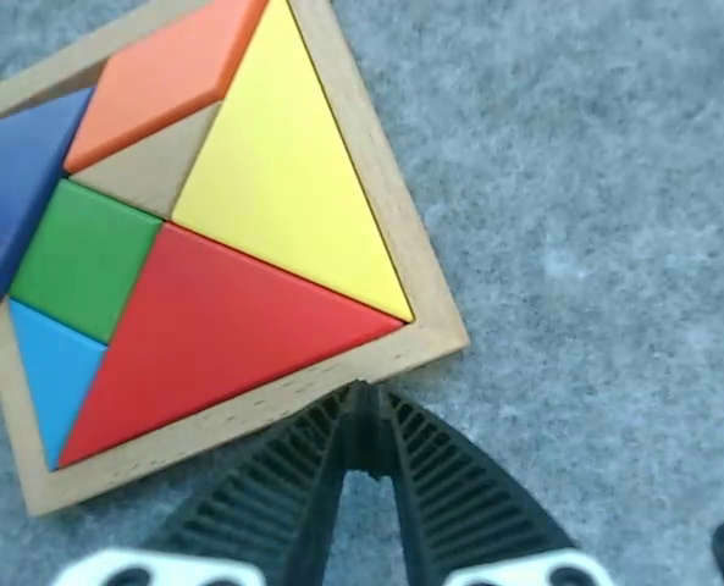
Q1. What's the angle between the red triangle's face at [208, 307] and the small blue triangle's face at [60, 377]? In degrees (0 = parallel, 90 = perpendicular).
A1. 5°

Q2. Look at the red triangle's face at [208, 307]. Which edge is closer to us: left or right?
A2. right

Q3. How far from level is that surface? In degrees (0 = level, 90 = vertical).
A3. 3°

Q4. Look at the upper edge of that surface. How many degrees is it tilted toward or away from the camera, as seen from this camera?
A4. 4° away

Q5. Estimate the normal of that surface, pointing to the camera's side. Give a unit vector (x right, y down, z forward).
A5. [-0.23, -0.08, -0.97]

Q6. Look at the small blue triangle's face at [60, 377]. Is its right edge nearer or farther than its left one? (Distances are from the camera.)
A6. nearer

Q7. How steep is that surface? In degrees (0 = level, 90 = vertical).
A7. 4°

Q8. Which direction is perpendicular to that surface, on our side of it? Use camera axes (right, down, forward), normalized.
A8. [-0.16, -0.14, -0.98]

